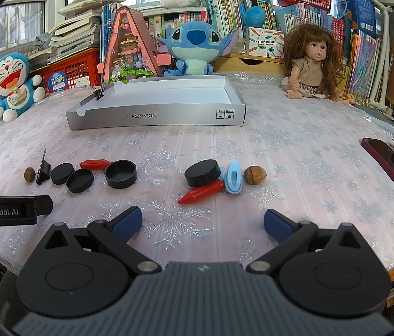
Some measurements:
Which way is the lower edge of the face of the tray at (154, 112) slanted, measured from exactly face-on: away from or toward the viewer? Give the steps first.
Normal (right, down, forward): (-0.01, 0.60, -0.80)
Result: away
